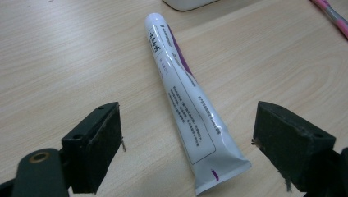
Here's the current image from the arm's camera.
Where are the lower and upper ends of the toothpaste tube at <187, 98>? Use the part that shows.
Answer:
<225, 183> and <148, 14>
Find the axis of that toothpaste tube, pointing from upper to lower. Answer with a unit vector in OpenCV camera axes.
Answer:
x=0.33, y=0.80, z=-0.51
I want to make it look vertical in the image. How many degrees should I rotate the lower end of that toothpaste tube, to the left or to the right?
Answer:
Turn it 25 deg left
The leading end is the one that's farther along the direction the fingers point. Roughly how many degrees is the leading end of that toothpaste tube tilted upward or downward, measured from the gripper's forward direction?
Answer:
40 deg up
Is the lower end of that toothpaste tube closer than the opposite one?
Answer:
Yes
